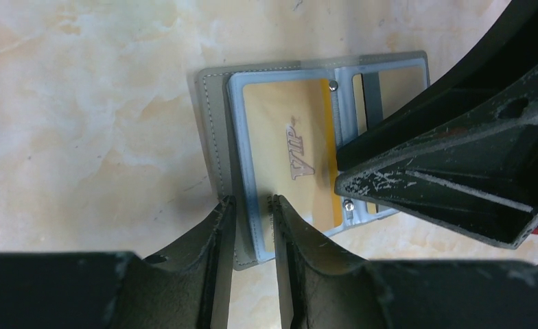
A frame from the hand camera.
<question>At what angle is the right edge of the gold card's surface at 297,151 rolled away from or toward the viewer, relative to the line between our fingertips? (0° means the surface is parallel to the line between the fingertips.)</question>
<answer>Away by 23 degrees</answer>
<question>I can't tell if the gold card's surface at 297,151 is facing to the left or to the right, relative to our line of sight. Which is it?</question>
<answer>Right</answer>
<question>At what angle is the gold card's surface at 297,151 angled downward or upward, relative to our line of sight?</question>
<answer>Down by 2 degrees</answer>
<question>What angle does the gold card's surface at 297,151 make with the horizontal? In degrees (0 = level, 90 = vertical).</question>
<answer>0 degrees</answer>
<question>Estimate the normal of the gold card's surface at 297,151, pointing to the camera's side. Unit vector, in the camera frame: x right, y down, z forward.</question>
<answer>(0.44, 0.06, -0.89)</answer>
